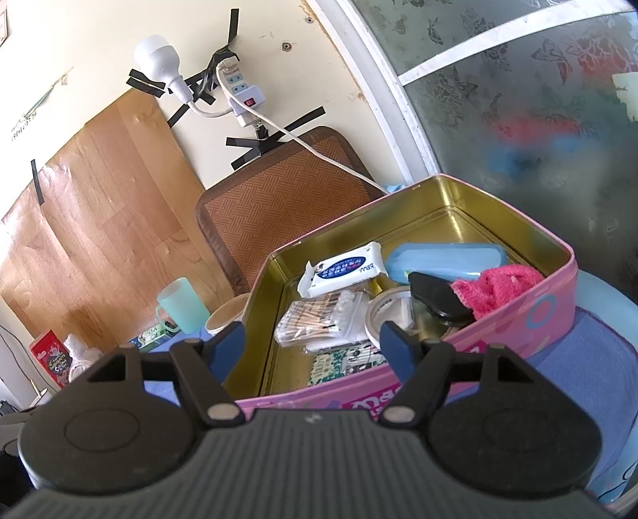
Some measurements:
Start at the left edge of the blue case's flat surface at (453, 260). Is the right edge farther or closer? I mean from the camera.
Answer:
closer
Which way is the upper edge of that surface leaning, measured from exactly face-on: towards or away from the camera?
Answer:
away
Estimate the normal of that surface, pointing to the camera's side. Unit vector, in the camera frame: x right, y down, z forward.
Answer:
(-0.50, -0.73, -0.46)
